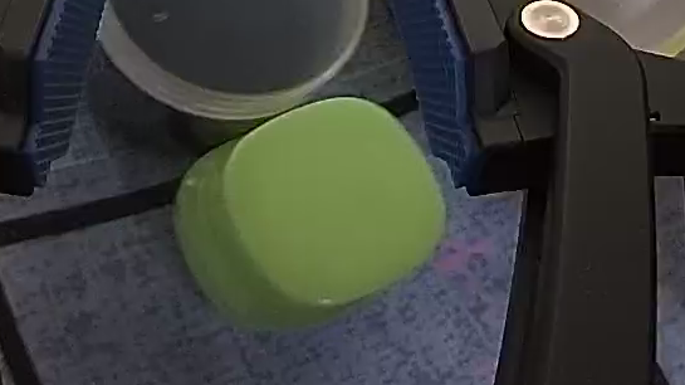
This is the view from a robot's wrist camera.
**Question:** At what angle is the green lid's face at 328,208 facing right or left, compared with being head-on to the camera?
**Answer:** Right by 20 degrees.

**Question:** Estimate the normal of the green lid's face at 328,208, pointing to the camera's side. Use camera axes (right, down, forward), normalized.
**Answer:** [0.35, -0.21, -0.91]

